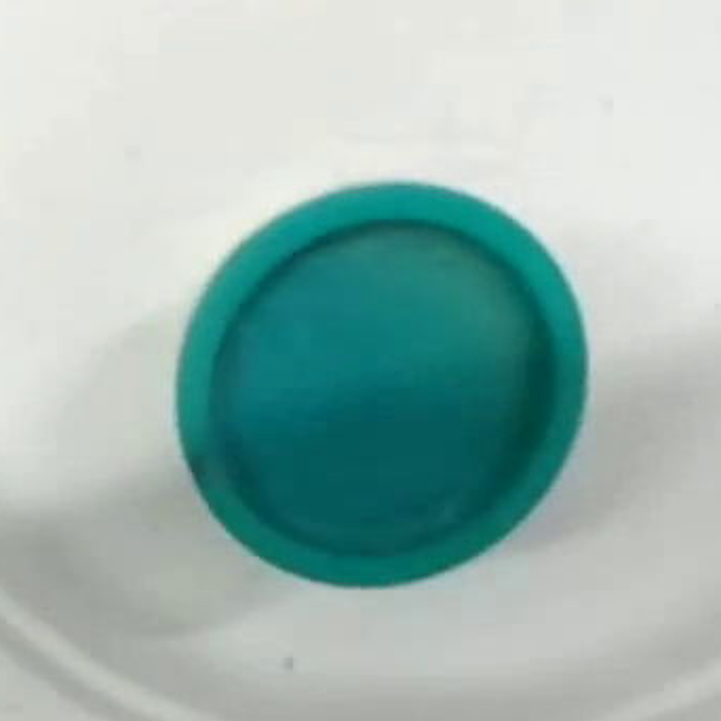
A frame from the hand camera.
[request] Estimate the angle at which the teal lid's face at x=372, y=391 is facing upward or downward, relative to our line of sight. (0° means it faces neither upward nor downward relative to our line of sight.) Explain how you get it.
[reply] Normal (right, down, forward): [0.17, 0.19, -0.97]
Result: 12 deg down.
